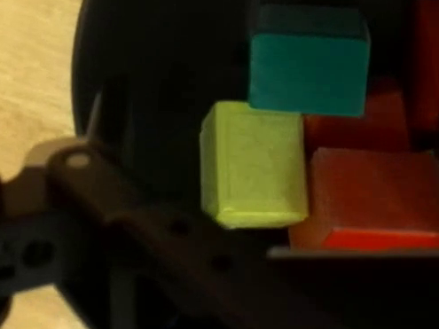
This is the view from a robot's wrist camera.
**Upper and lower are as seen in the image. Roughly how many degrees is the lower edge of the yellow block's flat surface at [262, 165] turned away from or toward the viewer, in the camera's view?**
15 degrees toward.

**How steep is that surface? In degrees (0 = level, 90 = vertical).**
53 degrees.

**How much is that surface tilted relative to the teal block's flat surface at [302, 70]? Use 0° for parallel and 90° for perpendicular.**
48 degrees.

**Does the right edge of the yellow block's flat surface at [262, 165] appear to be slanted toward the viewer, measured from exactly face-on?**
No.

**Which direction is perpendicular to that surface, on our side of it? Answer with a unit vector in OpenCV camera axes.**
x=0.43, y=-0.23, z=-0.88

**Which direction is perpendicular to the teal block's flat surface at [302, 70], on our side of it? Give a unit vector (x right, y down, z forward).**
x=-0.06, y=0.41, z=-0.91

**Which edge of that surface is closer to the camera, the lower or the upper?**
Upper.

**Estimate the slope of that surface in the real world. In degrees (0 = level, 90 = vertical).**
5 degrees.

